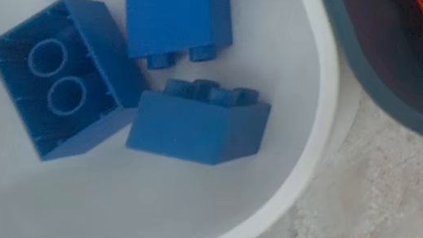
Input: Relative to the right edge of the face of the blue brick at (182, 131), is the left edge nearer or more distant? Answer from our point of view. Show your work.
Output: Normal (right, down, forward): x=-0.46, y=0.08, z=-0.88
Result: More distant
